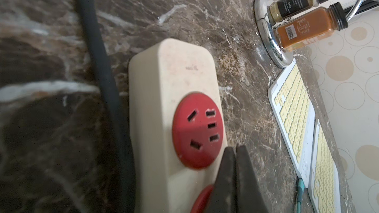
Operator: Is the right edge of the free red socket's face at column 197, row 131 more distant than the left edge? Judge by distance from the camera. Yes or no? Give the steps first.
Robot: Normal (right, down, forward): x=0.57, y=-0.17, z=-0.80
Result: Yes
